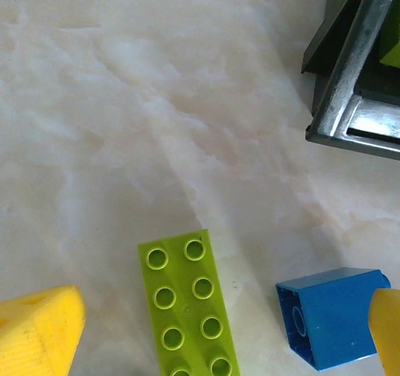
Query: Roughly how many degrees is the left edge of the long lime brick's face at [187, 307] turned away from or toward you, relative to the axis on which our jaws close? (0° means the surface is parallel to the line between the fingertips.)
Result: 7 degrees toward me.
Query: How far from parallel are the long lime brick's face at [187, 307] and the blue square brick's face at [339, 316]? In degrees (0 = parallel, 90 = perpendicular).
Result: 1 degree.
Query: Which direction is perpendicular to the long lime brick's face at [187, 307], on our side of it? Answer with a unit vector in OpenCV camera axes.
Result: x=0.04, y=-0.24, z=-0.97
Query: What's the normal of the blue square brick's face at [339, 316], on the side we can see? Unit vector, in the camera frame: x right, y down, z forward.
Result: x=0.03, y=-0.25, z=-0.97
